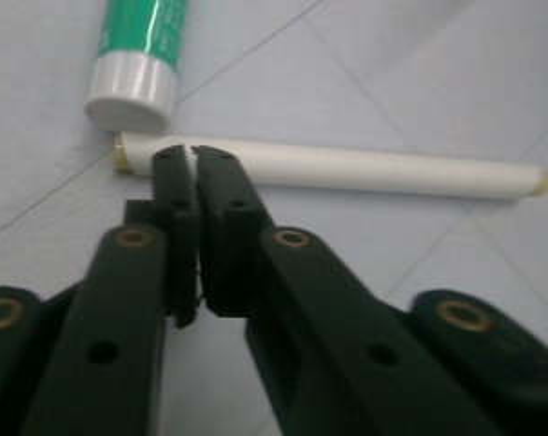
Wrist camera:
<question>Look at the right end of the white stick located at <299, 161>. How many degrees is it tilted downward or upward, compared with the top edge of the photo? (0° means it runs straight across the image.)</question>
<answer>8 degrees downward.</answer>
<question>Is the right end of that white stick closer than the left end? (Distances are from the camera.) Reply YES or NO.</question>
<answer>NO</answer>
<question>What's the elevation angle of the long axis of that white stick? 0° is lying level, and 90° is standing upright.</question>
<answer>0 degrees.</answer>
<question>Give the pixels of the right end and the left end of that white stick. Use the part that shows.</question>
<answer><545, 195> and <117, 136></answer>
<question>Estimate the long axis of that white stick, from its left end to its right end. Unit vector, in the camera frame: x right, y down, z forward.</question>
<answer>(0.92, 0.11, 0.38)</answer>
